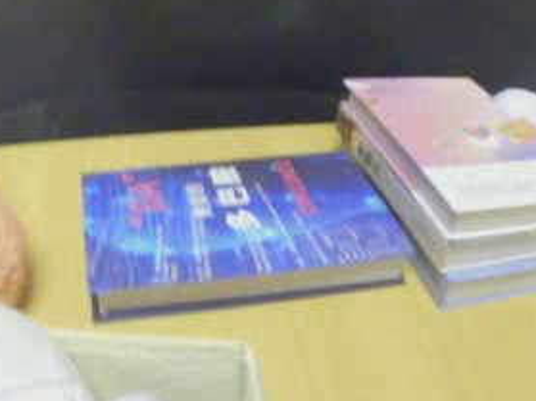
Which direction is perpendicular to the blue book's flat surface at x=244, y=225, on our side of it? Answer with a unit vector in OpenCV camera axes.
(0.09, -0.78, -0.62)
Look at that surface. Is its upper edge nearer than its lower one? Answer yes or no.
No
